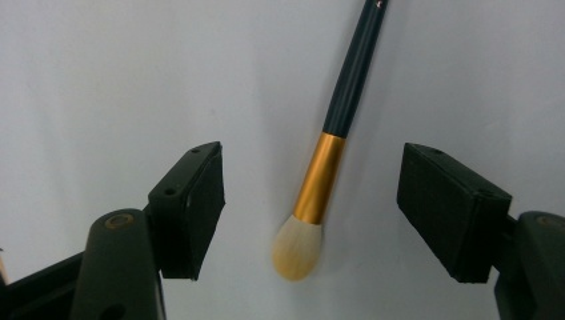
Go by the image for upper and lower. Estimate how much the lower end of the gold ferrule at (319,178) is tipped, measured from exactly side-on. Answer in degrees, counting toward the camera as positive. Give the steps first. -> Ends: lower (304,221); upper (334,135)
Axis, upper to lower (right, down, forward): (-0.30, 0.93, 0.20)
Result: -13
